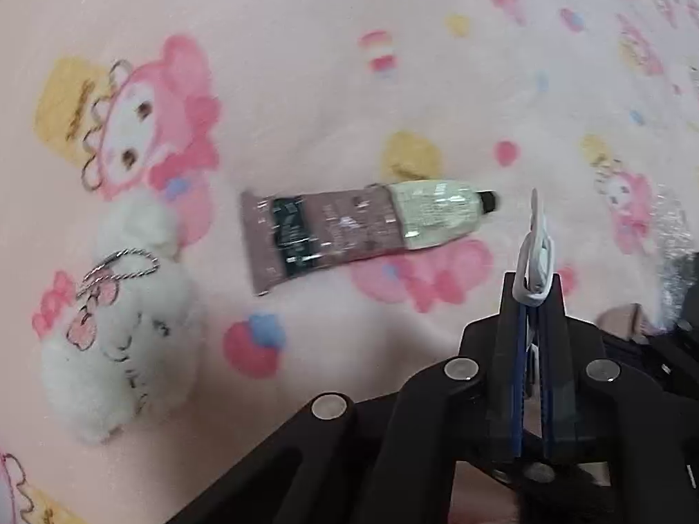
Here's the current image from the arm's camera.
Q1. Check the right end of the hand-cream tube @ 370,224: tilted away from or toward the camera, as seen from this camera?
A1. away from the camera

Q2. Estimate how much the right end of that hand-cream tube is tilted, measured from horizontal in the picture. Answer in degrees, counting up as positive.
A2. 11

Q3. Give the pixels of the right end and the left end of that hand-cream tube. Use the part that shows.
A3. 496,199 and 245,248

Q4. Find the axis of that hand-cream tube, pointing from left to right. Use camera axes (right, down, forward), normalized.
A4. [0.92, -0.22, 0.32]

